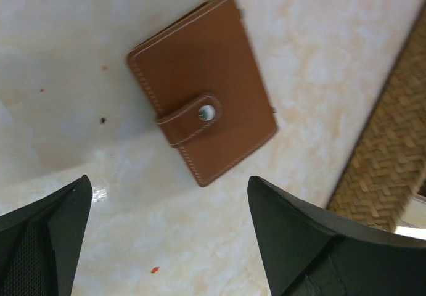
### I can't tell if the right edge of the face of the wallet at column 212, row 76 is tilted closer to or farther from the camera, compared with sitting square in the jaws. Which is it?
Farther from the camera

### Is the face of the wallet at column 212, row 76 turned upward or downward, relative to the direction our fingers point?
Upward

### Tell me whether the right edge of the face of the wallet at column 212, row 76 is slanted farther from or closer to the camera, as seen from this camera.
Farther from the camera

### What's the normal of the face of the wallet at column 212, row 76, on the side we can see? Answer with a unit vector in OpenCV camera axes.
(0.51, 0.32, -0.80)

